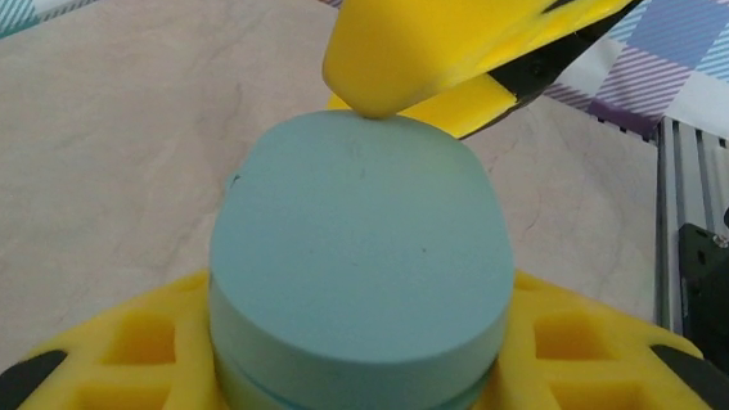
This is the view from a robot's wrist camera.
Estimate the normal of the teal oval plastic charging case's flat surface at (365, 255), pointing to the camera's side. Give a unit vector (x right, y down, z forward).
x=0.14, y=-0.72, z=-0.68
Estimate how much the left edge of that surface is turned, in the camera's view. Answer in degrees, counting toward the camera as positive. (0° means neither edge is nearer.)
11
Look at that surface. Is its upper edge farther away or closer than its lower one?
farther away
